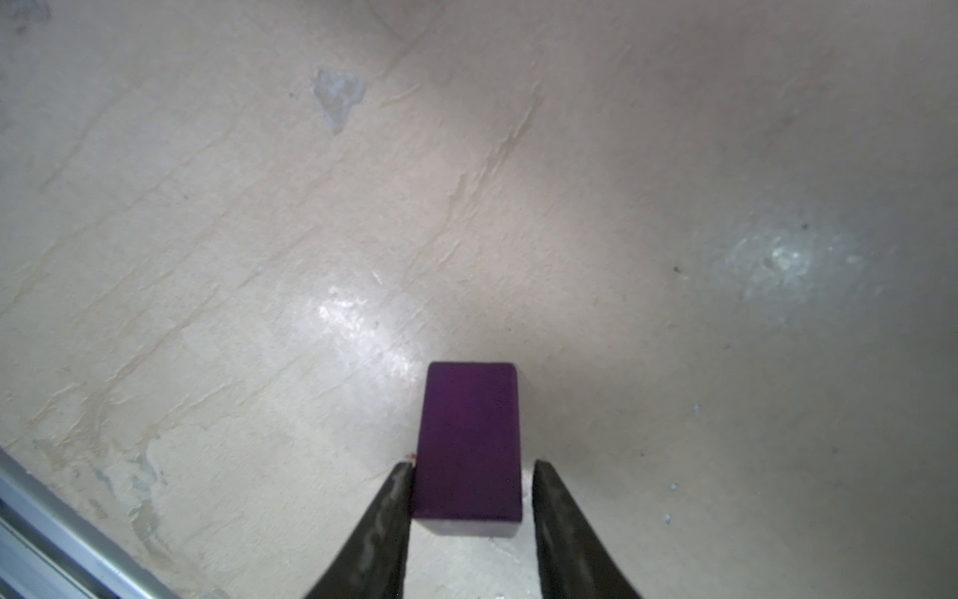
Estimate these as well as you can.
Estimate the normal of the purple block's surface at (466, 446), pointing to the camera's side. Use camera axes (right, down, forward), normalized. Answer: x=0.02, y=-0.57, z=-0.82
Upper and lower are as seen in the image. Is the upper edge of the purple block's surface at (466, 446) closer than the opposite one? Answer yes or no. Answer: No
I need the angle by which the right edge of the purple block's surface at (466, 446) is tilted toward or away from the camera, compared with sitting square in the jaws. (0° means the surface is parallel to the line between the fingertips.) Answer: 0°
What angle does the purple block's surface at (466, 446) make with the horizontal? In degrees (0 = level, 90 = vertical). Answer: 42°
